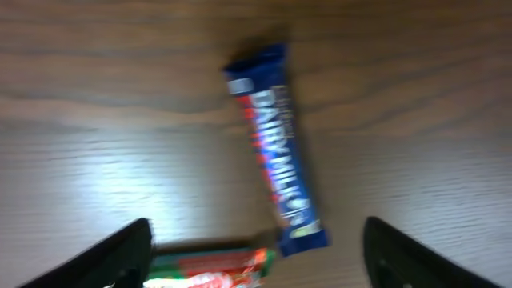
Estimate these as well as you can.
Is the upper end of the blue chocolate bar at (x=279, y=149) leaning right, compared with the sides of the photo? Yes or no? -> no
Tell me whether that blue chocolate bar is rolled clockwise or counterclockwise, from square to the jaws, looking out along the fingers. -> counterclockwise
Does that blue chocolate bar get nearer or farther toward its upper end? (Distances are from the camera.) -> nearer
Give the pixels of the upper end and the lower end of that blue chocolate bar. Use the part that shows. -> (x=252, y=51) and (x=307, y=251)
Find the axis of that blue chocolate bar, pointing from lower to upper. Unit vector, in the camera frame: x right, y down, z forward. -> (-0.28, -0.91, -0.31)
